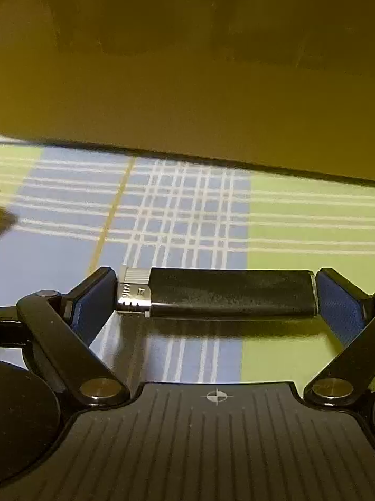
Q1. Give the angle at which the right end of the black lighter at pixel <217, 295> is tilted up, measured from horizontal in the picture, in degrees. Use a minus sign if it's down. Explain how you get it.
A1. Ends: right <317, 295>; left <117, 290>
Result: -1

